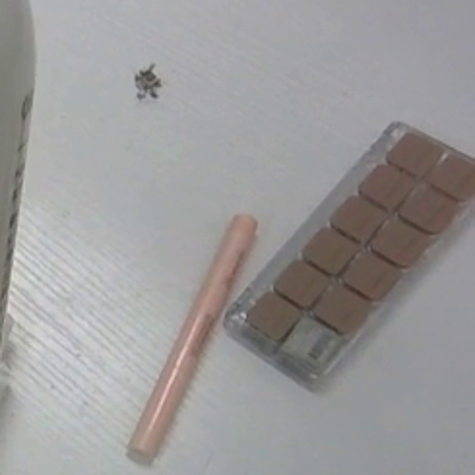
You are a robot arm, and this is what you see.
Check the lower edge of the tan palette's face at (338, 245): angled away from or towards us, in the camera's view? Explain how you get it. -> Normal (right, down, forward): x=0.18, y=-0.44, z=-0.88
Result: towards us
